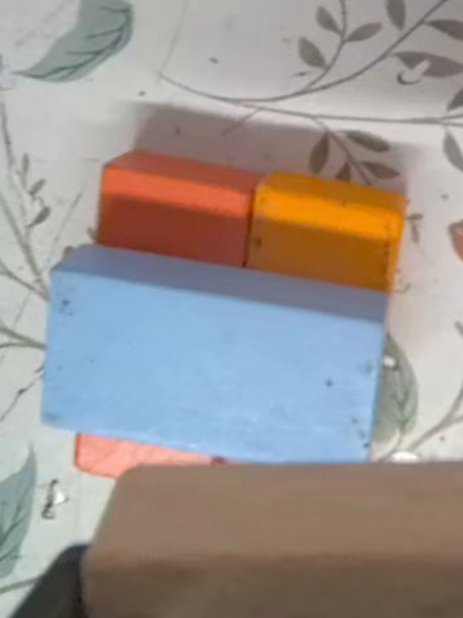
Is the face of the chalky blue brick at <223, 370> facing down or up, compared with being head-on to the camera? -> Down.
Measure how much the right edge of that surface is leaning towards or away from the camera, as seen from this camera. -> 17° towards.
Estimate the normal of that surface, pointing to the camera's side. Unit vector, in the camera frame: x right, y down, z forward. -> (-0.26, 0.33, -0.91)
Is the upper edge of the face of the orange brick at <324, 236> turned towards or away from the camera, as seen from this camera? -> Towards.
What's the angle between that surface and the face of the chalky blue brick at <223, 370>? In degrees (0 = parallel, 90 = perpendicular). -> 2°.
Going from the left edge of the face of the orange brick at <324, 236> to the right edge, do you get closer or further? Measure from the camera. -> Closer.
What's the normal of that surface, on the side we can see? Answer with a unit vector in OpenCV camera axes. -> (-0.26, 0.30, -0.92)
